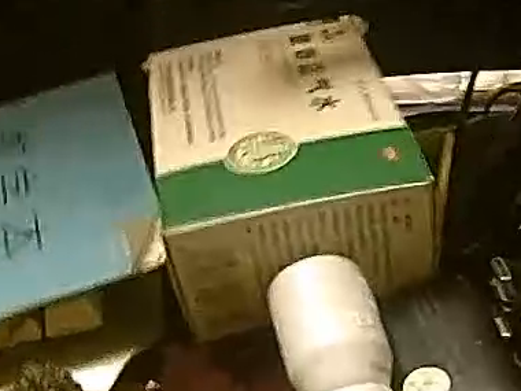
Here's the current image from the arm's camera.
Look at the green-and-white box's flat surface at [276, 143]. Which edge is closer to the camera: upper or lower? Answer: The lower edge
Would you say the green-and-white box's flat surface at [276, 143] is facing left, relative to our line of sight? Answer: Yes
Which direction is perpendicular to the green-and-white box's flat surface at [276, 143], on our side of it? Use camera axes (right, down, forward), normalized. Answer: (-0.19, -0.77, -0.61)
